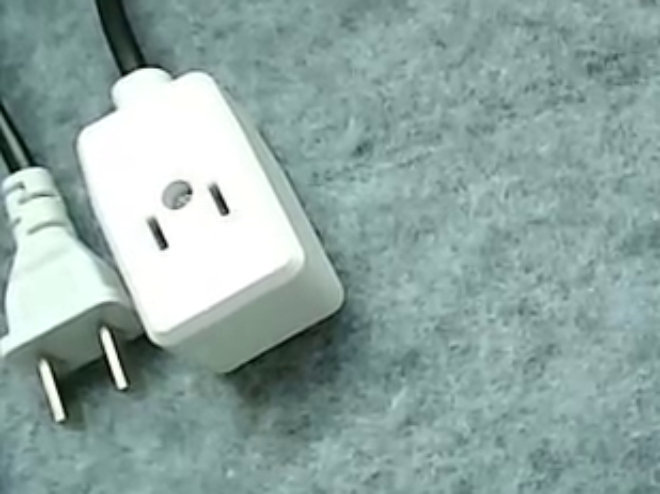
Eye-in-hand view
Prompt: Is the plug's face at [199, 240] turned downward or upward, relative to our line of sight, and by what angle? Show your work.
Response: Normal (right, down, forward): [-0.39, -0.43, -0.81]
Result: Up by 29 degrees

